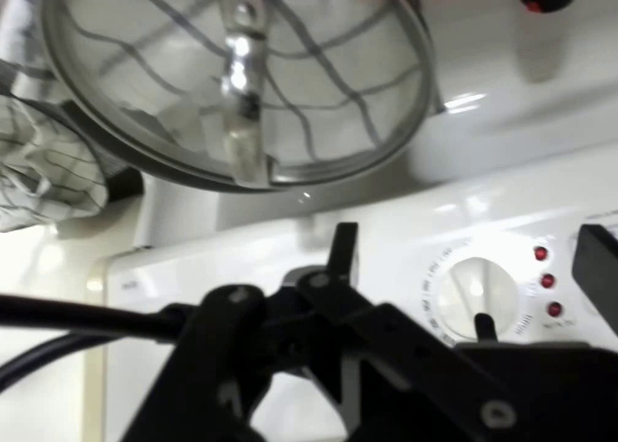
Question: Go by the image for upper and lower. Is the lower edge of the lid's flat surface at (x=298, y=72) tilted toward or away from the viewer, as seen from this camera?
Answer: away from the viewer

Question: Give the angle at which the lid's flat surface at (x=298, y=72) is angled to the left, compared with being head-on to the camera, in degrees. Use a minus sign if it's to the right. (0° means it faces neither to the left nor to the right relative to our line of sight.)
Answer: 3

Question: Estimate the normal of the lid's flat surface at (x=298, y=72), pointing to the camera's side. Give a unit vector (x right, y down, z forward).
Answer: x=-0.01, y=0.86, z=-0.51

